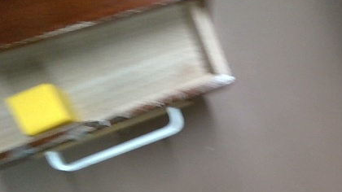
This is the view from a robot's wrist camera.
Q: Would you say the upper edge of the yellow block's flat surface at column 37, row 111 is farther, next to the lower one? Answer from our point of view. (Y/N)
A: Y
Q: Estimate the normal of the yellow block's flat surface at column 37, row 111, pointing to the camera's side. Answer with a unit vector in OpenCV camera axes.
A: [-0.06, -0.19, -0.98]
